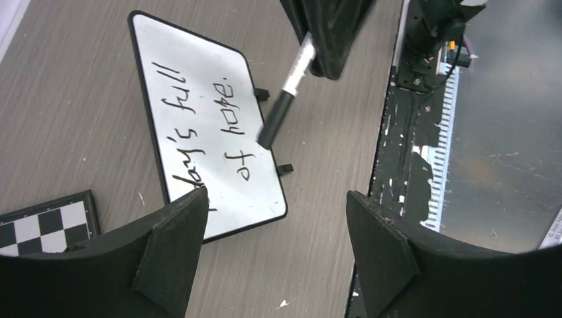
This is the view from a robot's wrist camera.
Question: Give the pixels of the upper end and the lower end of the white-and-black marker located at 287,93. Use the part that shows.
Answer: 315,36 and 262,147

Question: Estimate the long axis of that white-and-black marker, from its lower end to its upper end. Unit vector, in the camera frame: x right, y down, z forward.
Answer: x=0.43, y=-0.90, z=0.01

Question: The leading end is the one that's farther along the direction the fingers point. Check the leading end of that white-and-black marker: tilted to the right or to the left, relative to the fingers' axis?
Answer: Right.

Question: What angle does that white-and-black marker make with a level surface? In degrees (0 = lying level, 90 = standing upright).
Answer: 10 deg.

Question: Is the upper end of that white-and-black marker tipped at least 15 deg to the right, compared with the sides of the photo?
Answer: Yes.

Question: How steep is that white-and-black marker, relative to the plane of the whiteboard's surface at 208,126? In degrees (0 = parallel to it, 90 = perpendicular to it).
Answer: 38 deg.

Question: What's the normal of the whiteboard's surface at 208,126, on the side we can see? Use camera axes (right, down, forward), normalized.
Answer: x=0.77, y=-0.32, z=-0.55

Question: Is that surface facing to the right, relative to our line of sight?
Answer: Yes.

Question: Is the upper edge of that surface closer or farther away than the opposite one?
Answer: Farther away.

